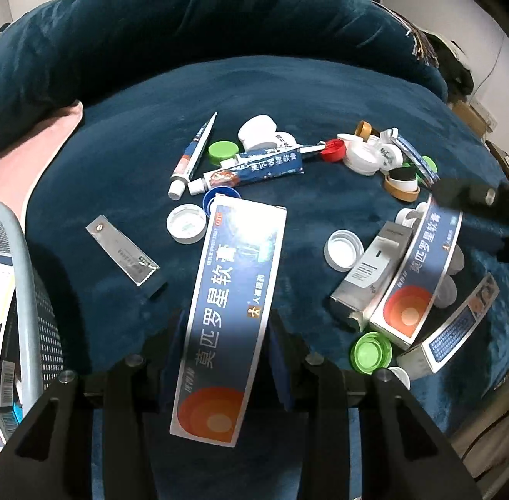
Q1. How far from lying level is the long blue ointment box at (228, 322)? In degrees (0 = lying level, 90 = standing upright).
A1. 18 degrees

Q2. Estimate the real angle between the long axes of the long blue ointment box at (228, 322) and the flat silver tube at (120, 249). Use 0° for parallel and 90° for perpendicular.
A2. 65 degrees

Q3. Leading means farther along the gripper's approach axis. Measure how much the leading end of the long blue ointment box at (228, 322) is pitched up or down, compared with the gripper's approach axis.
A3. 67 degrees up

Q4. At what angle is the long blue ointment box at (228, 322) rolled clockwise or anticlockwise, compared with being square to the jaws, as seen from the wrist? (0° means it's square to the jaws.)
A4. 11 degrees clockwise

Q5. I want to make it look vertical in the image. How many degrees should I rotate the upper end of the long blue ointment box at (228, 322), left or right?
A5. turn it 11 degrees left

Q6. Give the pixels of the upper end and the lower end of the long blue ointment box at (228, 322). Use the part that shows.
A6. (250, 199) and (203, 443)

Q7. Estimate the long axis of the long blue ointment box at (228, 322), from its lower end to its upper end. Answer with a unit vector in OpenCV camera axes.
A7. [0.17, -0.97, 0.17]

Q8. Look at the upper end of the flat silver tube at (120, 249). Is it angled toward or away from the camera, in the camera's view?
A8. away

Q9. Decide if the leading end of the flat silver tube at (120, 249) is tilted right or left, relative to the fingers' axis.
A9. left

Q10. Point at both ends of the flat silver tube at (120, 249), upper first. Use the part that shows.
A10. (92, 219) and (150, 278)

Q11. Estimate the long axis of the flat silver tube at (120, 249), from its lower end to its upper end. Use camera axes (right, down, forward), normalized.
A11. [-0.80, -0.51, 0.31]

